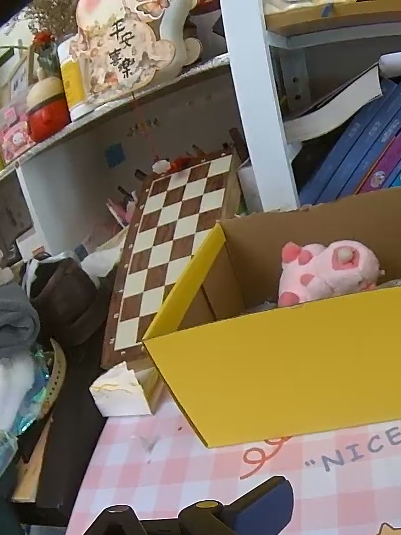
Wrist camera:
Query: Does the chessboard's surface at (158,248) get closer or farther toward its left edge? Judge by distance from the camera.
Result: Farther.
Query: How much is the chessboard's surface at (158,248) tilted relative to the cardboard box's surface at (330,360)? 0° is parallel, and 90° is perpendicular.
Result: 61 degrees.
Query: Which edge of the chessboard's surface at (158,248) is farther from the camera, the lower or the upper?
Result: The upper edge.
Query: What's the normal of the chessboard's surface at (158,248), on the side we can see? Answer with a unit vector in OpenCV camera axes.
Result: [-0.47, -0.53, -0.71]
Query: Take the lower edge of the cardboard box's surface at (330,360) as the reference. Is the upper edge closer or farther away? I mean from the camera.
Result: Closer.
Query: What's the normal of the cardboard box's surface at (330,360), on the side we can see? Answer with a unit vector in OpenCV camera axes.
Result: [-0.27, 0.46, -0.84]
